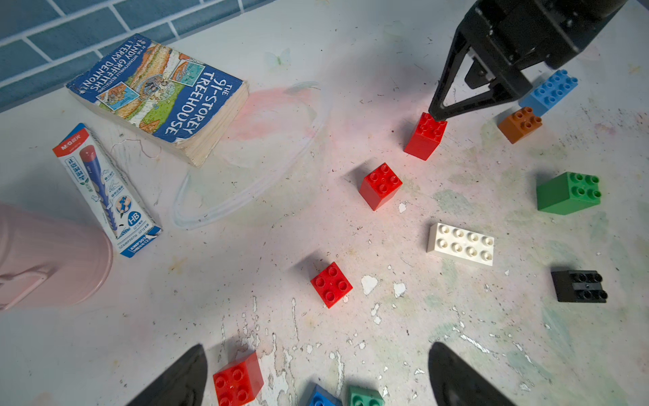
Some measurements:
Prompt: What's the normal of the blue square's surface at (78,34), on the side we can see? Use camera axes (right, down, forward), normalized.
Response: [0.46, 0.84, -0.29]

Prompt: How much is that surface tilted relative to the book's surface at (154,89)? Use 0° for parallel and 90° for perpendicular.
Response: 87°

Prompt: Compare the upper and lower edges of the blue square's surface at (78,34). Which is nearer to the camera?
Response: the upper edge

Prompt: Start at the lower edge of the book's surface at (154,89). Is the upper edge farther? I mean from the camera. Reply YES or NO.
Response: YES

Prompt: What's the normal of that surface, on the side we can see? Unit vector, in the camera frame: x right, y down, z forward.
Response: [0.06, -0.42, -0.91]

